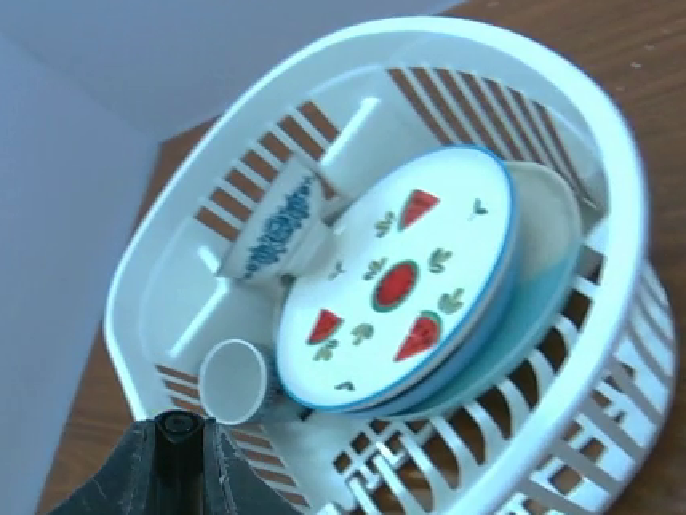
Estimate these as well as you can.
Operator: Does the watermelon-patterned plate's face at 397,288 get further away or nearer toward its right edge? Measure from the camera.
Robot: nearer
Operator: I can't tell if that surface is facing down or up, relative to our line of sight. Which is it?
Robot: up
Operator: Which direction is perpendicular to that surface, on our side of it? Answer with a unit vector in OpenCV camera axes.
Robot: (-0.70, -0.53, -0.47)
